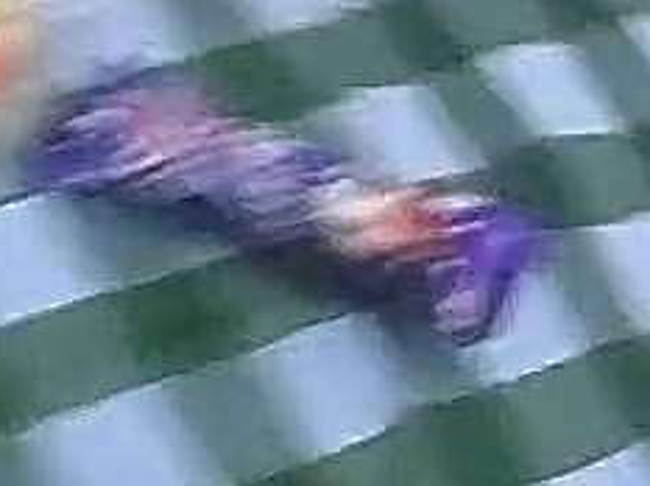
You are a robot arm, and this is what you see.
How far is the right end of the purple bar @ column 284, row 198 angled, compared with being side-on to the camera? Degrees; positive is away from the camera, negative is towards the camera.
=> 2
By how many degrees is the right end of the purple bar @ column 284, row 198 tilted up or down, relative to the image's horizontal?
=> down by 22°
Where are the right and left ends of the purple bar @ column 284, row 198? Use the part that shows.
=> column 524, row 296 and column 41, row 105
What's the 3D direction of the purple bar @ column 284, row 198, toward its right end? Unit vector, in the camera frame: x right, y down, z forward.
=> (0.94, 0.35, 0.06)
